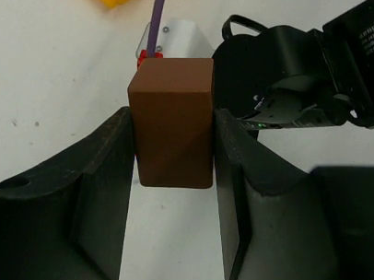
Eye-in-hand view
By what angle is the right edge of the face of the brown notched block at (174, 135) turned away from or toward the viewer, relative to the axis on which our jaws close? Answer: 6° toward the viewer
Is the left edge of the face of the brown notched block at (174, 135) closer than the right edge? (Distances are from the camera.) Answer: nope
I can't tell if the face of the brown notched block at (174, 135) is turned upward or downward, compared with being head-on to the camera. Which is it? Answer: downward
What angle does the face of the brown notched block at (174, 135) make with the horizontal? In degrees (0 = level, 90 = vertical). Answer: 52°
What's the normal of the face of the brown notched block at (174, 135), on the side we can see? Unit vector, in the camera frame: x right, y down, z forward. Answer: [-0.11, 0.58, -0.81]
